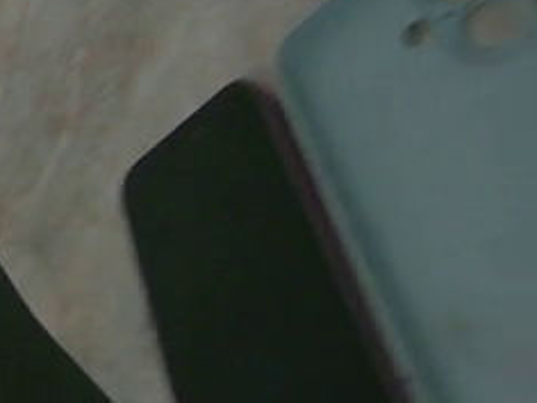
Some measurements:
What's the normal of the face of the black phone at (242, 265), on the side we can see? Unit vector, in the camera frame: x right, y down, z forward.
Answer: (-0.68, -0.22, -0.70)
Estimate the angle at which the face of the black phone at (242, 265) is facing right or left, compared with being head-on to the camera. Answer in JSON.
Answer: {"direction": "left", "degrees": 45}
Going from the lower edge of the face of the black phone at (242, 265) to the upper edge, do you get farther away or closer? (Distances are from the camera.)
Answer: farther away
